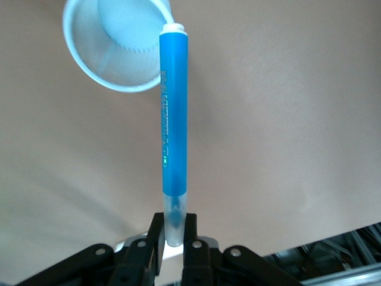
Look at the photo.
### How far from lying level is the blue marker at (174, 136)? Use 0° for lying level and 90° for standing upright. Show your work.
Ends: lower (175, 246); upper (173, 22)
Axis, upper to lower (right, down, forward): [-0.01, 0.95, 0.32]
Up: [0.07, 0.65, -0.76]
Result: 22 deg

